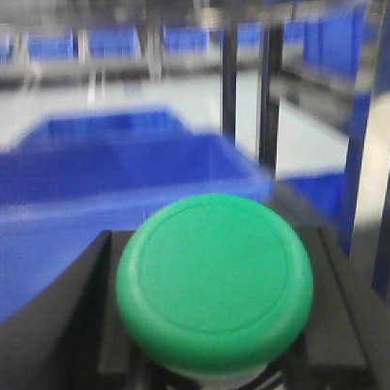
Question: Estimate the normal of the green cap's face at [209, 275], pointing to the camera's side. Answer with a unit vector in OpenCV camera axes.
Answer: x=-0.03, y=-0.70, z=-0.71

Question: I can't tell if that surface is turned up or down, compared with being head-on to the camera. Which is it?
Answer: up

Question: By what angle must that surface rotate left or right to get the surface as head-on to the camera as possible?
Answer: turn it right by 1°

